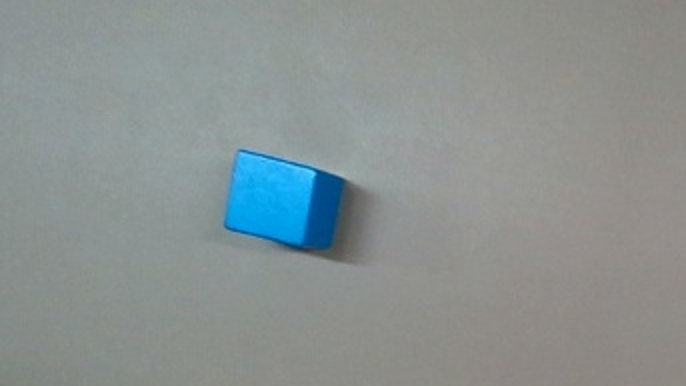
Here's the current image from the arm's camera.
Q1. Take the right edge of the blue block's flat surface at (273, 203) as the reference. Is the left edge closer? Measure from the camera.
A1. No

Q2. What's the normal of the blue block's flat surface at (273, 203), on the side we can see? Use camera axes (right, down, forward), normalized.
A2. [-0.25, -0.08, -0.96]

